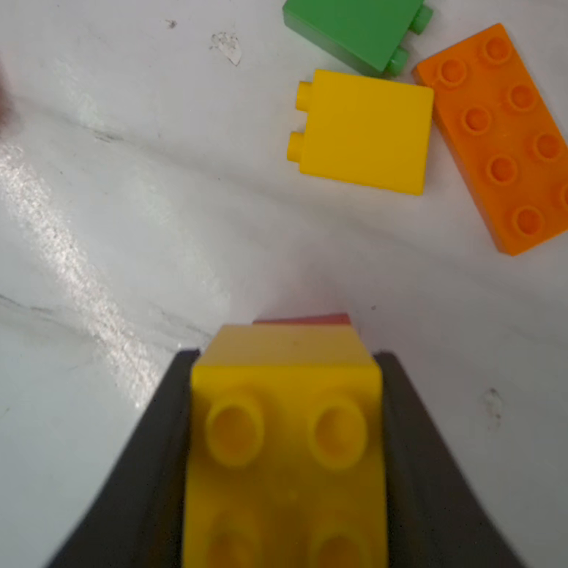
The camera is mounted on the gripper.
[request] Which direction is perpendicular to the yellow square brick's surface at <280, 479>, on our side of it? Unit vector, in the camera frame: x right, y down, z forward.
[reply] (0.04, 0.12, -0.99)
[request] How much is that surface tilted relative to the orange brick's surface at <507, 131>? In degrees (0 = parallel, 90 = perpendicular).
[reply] 4°
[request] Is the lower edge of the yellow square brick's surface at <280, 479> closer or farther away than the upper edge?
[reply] farther away
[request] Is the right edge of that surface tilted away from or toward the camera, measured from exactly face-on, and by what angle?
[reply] away by 2°
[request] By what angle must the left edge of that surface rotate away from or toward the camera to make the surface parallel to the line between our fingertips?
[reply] turn it away from the camera by 3°
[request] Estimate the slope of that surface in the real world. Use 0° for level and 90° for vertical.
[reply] 5°
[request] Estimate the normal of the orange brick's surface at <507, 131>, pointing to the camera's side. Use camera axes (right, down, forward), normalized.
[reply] (-0.03, 0.11, -0.99)
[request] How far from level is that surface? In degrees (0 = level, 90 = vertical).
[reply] 2°
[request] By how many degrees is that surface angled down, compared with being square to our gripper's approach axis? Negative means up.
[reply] -38
